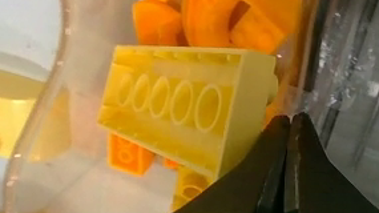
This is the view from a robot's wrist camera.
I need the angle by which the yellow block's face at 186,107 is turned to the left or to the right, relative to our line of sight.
55 degrees to the left
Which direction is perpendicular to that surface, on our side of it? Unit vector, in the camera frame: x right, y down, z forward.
x=-0.80, y=-0.19, z=-0.57
